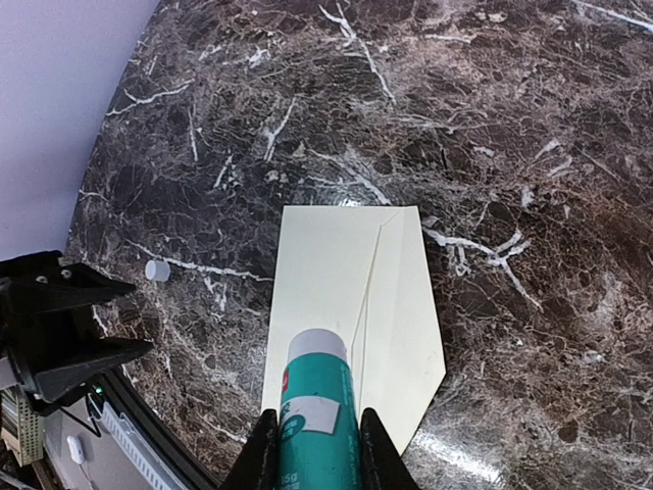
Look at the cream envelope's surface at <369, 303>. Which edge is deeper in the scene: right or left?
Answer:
left
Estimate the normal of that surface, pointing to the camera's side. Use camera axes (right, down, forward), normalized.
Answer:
(-0.47, -0.11, -0.87)
